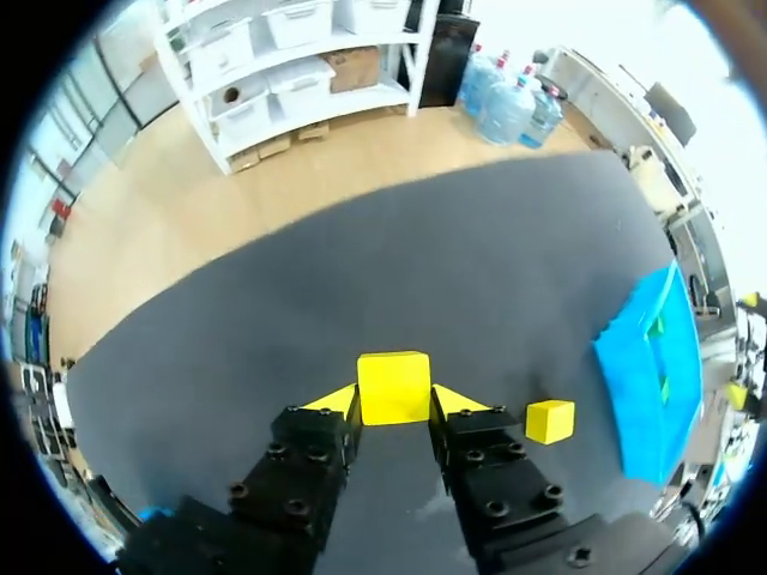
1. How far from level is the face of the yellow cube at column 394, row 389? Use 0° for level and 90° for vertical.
6 deg.
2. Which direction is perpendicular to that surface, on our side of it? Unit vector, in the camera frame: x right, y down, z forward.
x=-0.03, y=-0.32, z=-0.95
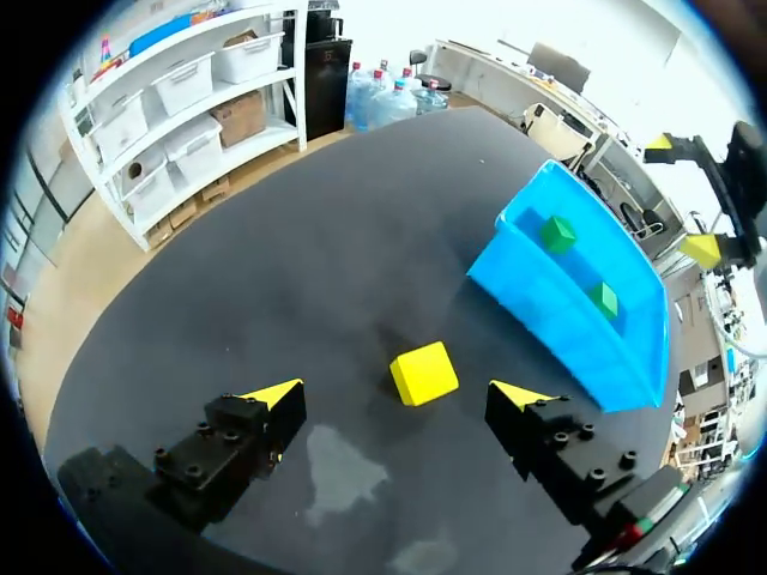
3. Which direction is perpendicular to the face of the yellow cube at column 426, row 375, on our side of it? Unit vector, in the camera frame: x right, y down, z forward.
x=0.13, y=-0.43, z=-0.90
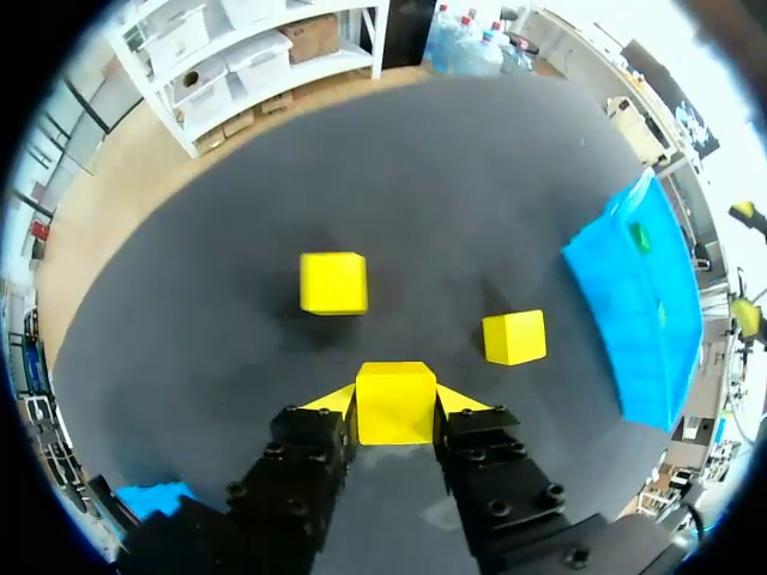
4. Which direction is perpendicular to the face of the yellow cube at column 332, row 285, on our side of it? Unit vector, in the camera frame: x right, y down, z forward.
x=0.10, y=-0.13, z=-0.99
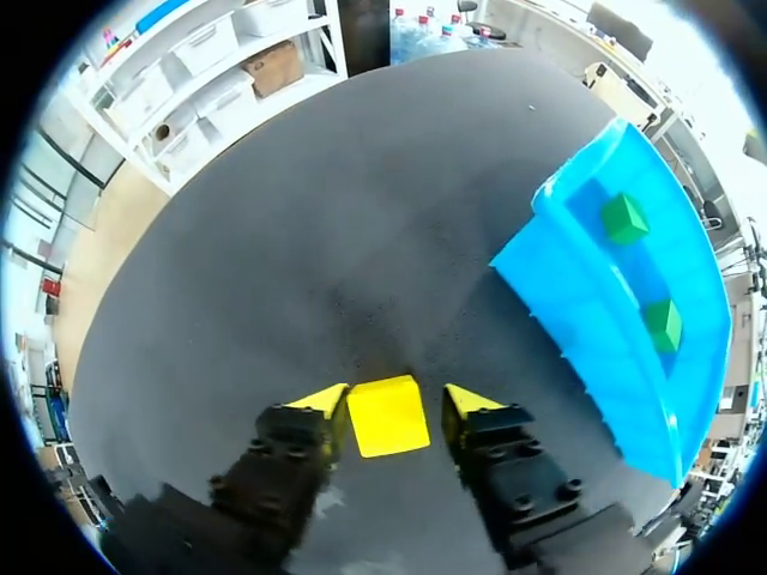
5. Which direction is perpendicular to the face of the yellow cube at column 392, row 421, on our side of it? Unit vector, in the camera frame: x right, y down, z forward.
x=-0.02, y=-0.22, z=-0.97
